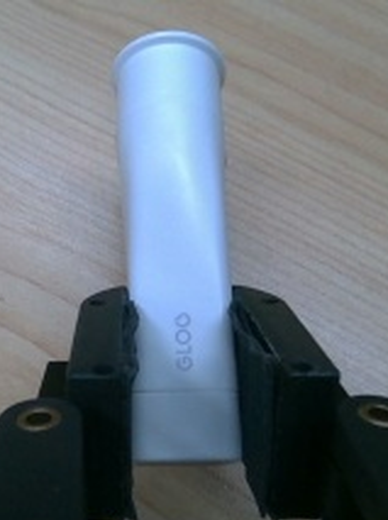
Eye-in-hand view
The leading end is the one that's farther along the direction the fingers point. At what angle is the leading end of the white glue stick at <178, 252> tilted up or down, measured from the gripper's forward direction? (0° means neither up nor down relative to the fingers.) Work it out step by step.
Ends: upper <165, 32>; lower <190, 461>
Axis, lower to upper (right, down, forward): (-0.07, -0.96, 0.29)
Fingers: (-0.11, -0.25, 0.96)
Result: Up by 58 deg
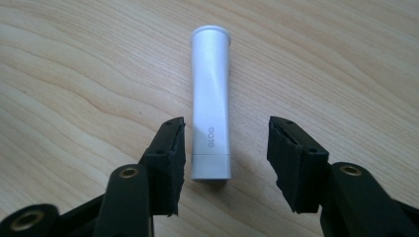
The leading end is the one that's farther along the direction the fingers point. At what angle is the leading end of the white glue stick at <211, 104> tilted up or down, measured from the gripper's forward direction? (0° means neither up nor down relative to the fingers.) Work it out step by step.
Ends: upper <210, 25>; lower <212, 180>
Axis, lower to upper (right, down, forward): (-0.01, -0.94, 0.33)
Fingers: (-0.01, -0.31, 0.95)
Result: Up by 53 deg
